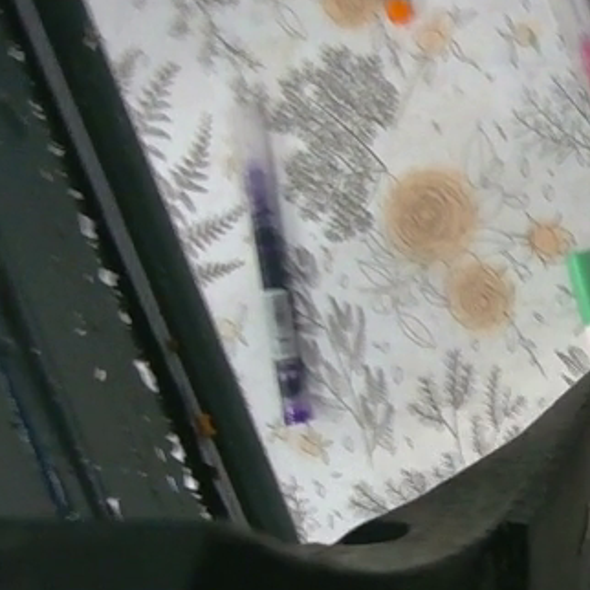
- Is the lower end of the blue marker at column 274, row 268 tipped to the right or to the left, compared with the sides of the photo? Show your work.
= Ends: lower column 297, row 424; upper column 250, row 106
Result: To the right
